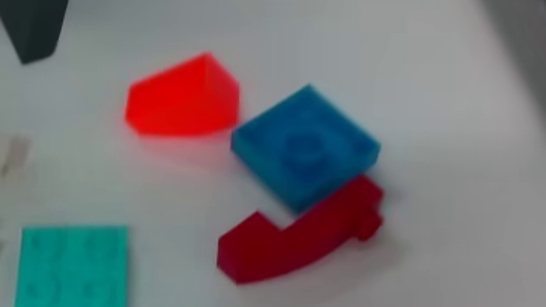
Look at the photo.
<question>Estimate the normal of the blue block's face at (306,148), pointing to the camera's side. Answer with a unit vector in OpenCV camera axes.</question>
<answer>x=0.09, y=-0.61, z=-0.79</answer>
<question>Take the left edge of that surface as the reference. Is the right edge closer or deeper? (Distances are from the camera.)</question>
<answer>Deeper</answer>
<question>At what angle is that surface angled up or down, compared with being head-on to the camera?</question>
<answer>38 deg up</answer>
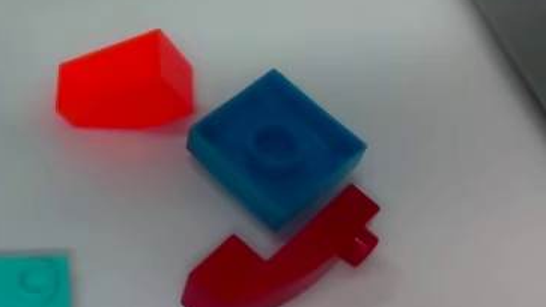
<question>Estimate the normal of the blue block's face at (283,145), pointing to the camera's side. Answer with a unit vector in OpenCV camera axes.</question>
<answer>x=0.22, y=-0.54, z=-0.81</answer>
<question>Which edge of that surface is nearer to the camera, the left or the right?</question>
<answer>The left edge</answer>
